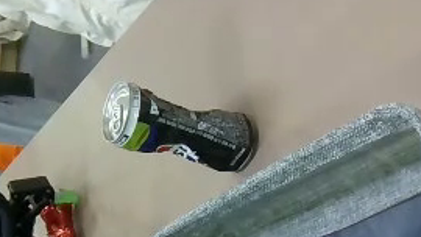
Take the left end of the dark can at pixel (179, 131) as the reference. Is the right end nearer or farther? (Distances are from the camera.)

farther

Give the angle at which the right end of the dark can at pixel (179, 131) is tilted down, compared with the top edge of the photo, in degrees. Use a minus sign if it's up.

13

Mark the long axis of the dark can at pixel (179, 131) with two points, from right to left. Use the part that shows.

(256, 150) and (101, 114)

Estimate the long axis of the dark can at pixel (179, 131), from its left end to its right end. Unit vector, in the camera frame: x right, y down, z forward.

x=0.85, y=0.21, z=0.48

